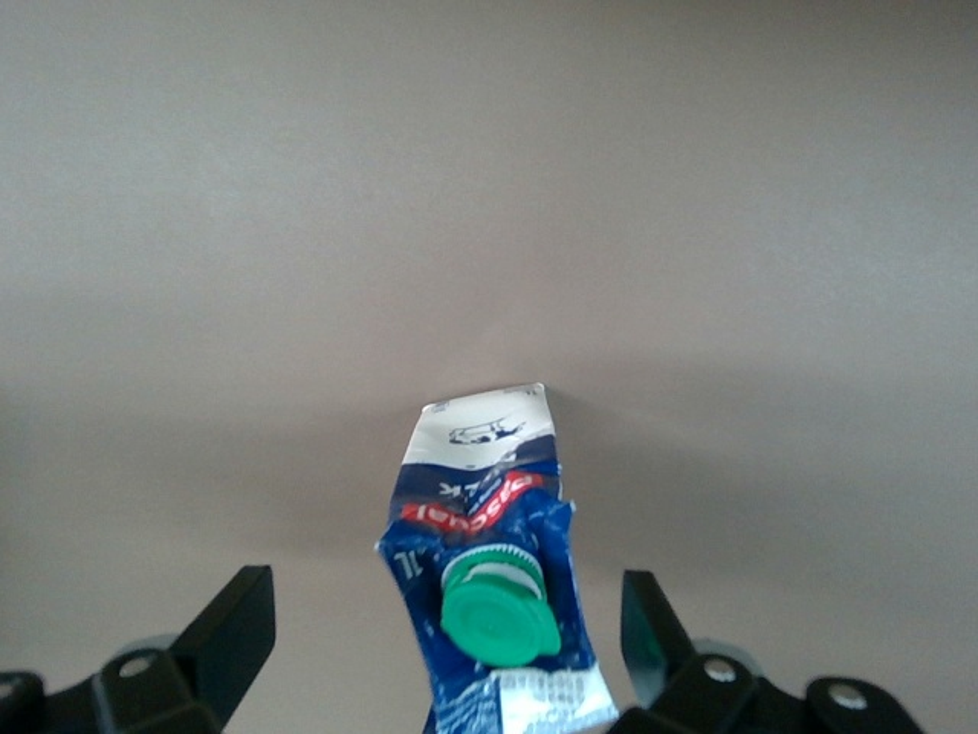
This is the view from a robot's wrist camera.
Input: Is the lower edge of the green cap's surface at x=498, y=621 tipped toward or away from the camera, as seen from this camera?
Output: away
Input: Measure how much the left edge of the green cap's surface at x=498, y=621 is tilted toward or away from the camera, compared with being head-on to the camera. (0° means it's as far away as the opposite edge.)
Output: 17° away
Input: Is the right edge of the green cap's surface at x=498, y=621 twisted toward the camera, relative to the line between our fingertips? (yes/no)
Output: yes
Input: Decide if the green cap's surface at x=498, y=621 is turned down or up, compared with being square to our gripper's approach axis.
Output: down
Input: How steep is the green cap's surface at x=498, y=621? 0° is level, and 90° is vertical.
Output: 15°
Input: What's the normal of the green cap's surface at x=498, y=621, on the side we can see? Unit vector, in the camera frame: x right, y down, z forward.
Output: [-0.23, 0.30, -0.93]
